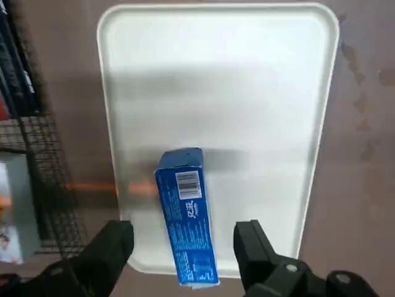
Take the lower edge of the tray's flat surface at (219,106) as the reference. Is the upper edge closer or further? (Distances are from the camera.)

Closer

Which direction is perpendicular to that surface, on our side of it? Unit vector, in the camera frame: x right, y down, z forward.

x=-0.07, y=0.34, z=-0.94

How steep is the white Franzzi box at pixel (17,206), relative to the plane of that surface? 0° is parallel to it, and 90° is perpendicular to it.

4°

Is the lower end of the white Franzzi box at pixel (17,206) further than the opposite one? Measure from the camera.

Yes

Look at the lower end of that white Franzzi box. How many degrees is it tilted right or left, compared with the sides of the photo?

Right by 6°

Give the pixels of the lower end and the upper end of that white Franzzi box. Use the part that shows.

(23,262) and (11,152)

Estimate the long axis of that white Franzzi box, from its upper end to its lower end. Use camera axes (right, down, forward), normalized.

x=-0.11, y=0.96, z=0.27

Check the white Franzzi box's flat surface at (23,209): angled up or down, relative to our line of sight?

Down

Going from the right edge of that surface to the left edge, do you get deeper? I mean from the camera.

No

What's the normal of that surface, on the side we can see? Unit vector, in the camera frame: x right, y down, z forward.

x=0.99, y=0.11, z=-0.07

